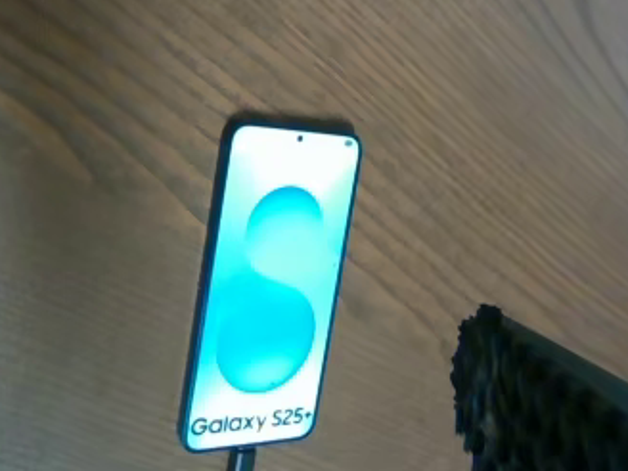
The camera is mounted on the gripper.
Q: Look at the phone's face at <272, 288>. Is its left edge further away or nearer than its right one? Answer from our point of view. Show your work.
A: Normal (right, down, forward): x=0.59, y=0.26, z=-0.76
Result: Nearer
